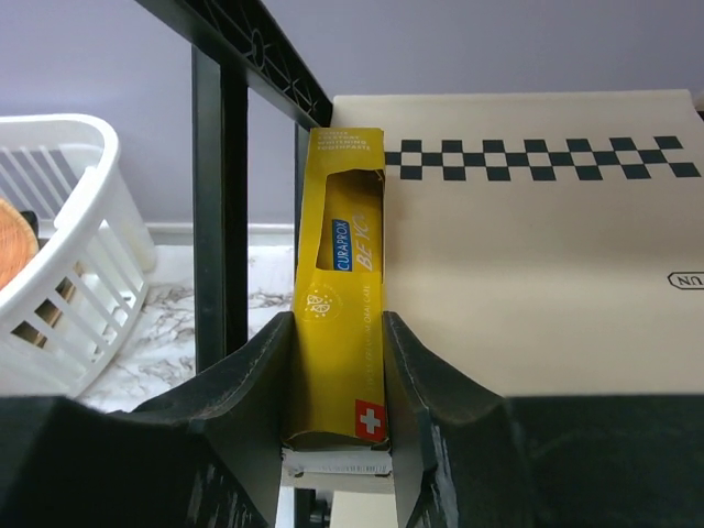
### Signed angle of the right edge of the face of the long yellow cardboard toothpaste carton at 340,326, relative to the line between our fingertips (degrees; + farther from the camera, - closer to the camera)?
9

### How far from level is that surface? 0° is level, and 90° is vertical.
12°.

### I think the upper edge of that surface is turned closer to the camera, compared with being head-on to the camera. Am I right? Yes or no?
No.

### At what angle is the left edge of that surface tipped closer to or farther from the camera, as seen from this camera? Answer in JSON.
{"direction": "closer", "degrees": 8}

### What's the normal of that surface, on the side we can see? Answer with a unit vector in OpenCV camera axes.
[0.14, -0.65, -0.75]

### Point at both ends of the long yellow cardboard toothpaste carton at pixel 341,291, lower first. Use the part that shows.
336,463 and 347,127

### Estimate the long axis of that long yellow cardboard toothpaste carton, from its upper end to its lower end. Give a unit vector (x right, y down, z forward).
[-0.01, 0.76, -0.65]

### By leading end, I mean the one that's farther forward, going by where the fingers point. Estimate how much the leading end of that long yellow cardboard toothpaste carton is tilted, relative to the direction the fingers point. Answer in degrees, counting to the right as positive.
1

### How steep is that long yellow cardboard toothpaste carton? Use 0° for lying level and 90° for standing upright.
1°.

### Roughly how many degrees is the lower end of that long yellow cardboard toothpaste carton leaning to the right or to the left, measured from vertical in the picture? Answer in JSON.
{"direction": "left", "degrees": 2}

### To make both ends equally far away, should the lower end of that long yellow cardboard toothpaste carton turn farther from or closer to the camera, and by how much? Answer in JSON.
{"turn": "farther", "degrees": 43}

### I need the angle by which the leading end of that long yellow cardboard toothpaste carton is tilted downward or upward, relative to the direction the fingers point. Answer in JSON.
{"direction": "none", "degrees": 0}

